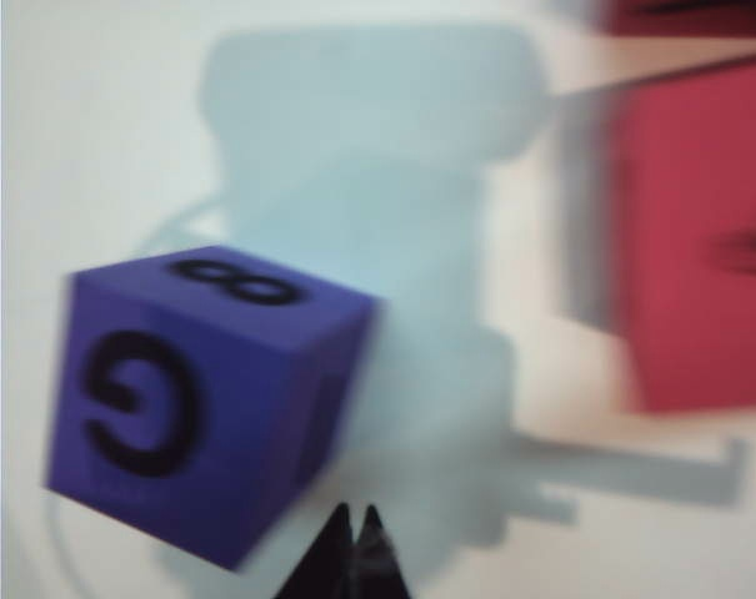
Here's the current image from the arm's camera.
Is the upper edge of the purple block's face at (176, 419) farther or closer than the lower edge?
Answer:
closer
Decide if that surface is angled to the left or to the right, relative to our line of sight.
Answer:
to the left
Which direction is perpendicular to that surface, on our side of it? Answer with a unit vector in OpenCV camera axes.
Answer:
[-0.28, 0.22, -0.93]
